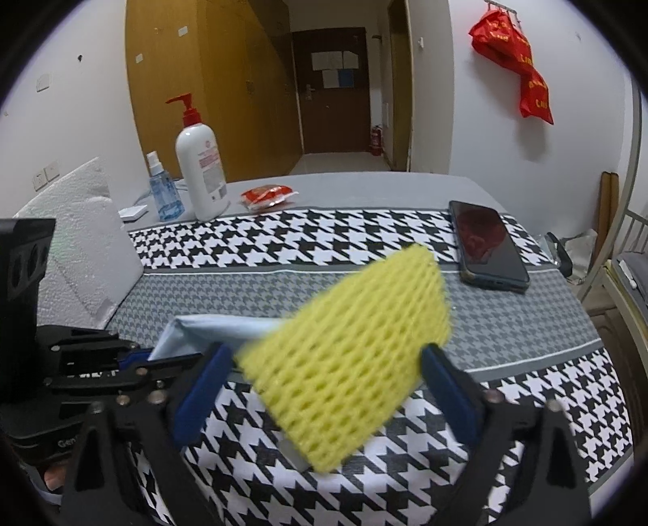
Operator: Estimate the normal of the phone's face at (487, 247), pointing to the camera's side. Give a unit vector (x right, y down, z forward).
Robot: (-0.10, -0.78, -0.62)
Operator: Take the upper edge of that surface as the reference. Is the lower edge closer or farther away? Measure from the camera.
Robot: closer
